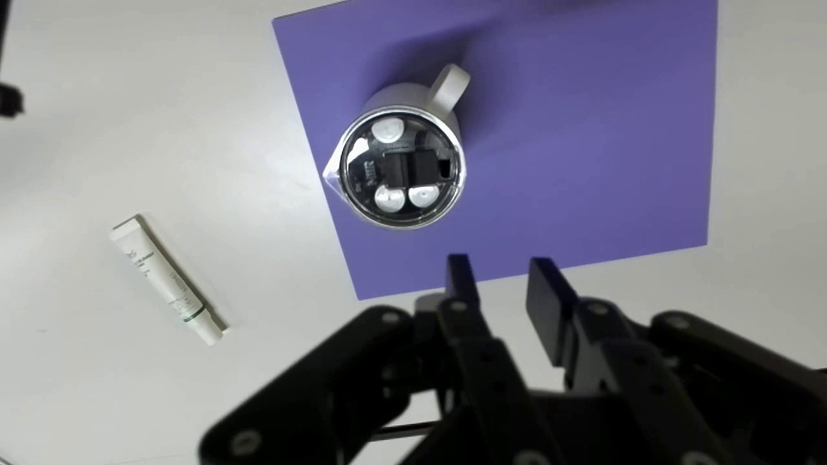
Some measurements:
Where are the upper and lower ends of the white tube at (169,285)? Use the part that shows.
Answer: (120,224) and (216,341)
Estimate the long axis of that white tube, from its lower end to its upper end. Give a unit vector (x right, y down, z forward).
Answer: [-0.48, -0.82, -0.32]
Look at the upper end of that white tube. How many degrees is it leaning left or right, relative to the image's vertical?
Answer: left by 40 degrees
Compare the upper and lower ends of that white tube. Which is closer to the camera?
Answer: the upper end
